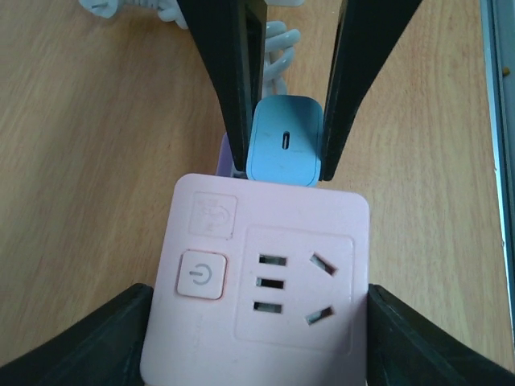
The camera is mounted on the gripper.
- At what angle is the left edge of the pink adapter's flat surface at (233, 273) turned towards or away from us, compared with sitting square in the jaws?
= 0°.
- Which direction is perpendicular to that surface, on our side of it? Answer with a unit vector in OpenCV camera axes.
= (0.00, -0.28, -0.96)
